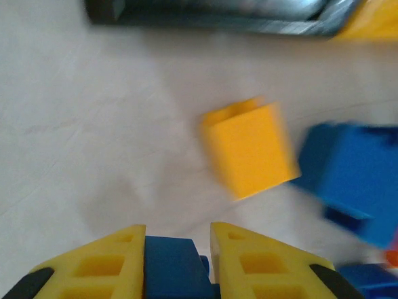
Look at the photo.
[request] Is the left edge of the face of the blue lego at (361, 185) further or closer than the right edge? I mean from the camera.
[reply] closer
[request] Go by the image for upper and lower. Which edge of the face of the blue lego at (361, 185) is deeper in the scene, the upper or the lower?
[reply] lower
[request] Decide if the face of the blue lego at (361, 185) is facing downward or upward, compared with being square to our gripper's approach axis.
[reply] up
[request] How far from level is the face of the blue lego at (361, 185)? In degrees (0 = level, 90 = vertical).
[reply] 1°
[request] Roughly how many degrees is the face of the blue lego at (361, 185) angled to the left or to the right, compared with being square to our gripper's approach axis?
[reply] right by 7°
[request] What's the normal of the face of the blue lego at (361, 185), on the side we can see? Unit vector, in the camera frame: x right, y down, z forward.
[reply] [0.20, 0.10, -0.98]
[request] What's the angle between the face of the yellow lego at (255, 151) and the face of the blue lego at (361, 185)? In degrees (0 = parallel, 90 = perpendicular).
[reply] 1°
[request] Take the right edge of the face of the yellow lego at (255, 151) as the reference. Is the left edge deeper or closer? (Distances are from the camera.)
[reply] closer
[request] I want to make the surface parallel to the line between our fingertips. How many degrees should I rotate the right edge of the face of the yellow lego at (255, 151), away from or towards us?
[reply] turn it towards us by 6°
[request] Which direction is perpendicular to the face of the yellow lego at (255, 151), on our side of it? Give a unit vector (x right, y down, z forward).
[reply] [0.18, 0.09, -0.98]
